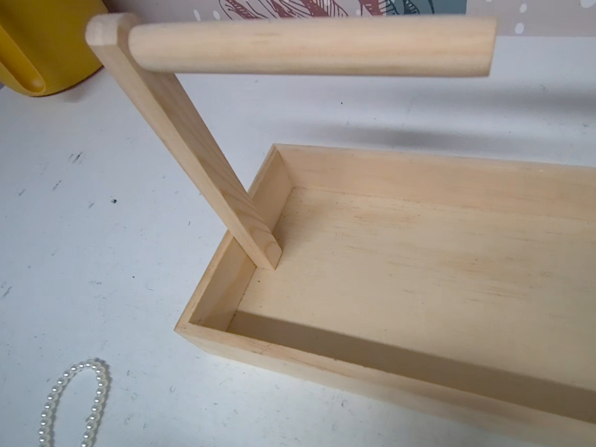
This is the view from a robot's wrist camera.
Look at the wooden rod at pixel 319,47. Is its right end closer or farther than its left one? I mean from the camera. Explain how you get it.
Ends: right 494,45; left 130,51
Axis, left to right (right, down, forward): (0.90, 0.07, -0.43)
Result: Closer
